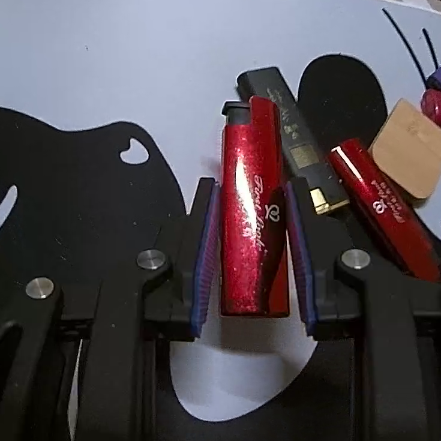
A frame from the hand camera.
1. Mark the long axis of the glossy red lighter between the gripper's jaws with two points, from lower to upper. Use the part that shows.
(255, 317) and (250, 96)
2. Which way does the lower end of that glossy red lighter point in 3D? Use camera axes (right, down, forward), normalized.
x=-0.01, y=0.97, z=-0.25
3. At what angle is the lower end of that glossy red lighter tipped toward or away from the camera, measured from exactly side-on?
18° toward
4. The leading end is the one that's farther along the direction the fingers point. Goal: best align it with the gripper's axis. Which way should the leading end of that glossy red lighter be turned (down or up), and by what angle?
Turn it 41° down
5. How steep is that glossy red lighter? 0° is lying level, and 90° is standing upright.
3°
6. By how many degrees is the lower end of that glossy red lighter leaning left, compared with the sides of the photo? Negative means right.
-1
